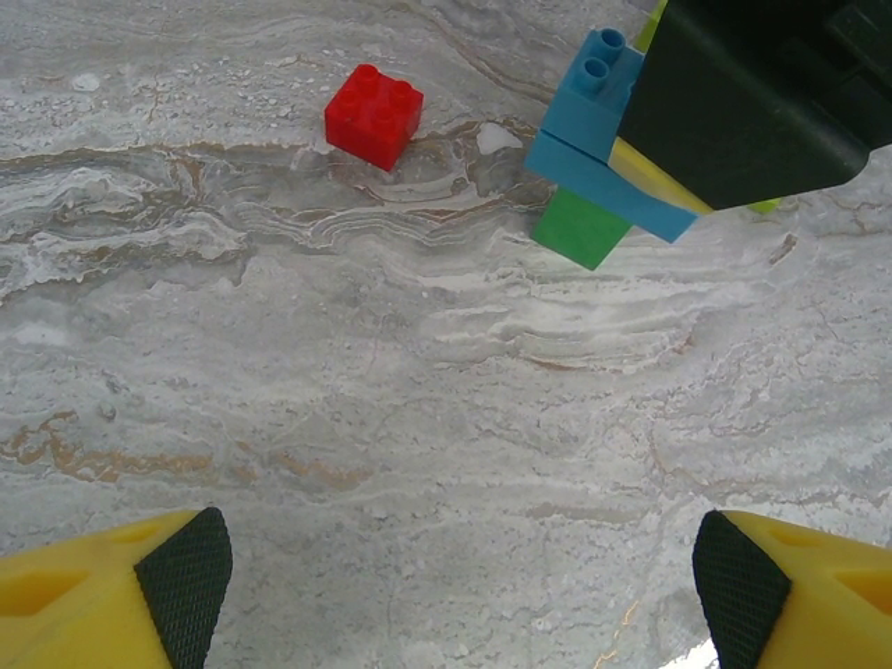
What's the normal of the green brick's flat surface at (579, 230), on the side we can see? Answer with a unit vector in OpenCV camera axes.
(-0.49, 0.79, -0.36)
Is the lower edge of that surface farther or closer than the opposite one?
farther
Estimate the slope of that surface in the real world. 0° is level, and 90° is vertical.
89 deg
